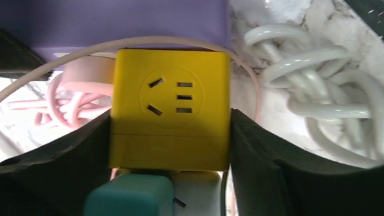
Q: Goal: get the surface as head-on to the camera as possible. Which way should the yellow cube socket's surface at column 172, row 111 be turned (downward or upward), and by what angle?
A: Turn it down by 6°
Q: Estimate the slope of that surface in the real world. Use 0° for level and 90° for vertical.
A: 43°
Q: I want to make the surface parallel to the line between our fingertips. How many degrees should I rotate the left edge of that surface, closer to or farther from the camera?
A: Turn it farther from the camera by 1°
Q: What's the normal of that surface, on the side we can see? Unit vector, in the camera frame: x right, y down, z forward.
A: (0.04, -0.12, -0.99)
